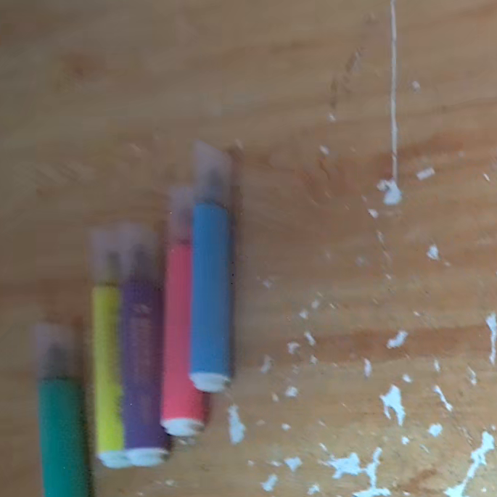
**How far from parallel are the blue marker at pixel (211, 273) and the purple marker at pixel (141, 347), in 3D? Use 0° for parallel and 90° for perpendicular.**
6 deg.

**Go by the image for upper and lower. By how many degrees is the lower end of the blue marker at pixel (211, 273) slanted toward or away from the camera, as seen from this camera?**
Toward by 30 deg.

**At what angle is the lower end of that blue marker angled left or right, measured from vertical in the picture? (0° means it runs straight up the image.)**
0 deg.

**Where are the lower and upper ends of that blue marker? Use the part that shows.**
(211, 392) and (212, 145)

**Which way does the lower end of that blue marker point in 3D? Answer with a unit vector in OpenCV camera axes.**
[-0.07, 0.85, -0.52]

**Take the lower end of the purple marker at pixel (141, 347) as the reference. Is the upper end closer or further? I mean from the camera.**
Further.

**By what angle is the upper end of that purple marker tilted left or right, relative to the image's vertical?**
Left by 1 deg.

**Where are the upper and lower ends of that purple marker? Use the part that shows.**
(140, 224) and (142, 466)

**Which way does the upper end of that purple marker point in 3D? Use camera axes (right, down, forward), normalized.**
[0.02, -0.80, 0.60]

